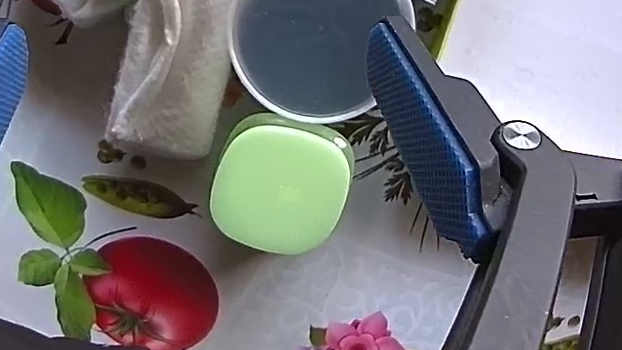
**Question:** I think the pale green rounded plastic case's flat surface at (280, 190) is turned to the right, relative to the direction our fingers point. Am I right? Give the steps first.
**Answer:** Normal (right, down, forward): [0.02, 0.12, -0.99]
Fingers: [-0.19, -0.72, 0.67]
Result: no

